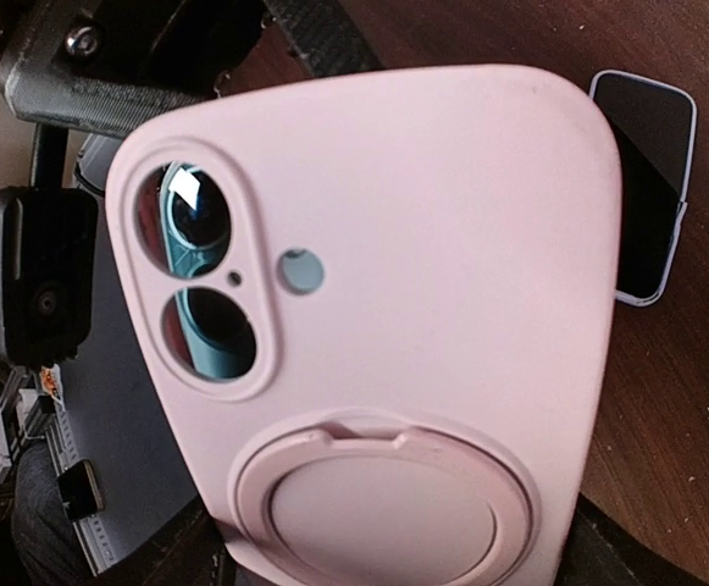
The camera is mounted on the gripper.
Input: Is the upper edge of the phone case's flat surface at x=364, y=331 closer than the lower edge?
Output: yes
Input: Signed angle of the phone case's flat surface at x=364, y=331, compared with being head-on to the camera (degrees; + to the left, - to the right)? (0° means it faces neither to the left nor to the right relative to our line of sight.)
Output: 9
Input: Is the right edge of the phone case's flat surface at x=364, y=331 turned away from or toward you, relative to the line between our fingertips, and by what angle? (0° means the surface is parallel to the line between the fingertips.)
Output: 5 deg toward me
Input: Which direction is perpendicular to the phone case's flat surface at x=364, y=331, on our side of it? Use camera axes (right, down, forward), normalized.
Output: x=-0.16, y=0.30, z=-0.94
